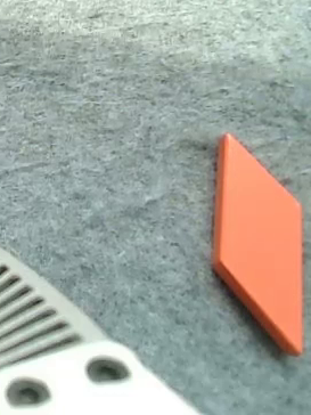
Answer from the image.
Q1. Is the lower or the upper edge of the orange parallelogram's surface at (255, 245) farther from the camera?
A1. Upper

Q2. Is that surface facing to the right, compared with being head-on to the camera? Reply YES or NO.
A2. YES

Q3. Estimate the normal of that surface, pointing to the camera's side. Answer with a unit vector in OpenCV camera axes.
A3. [0.23, -0.28, -0.93]

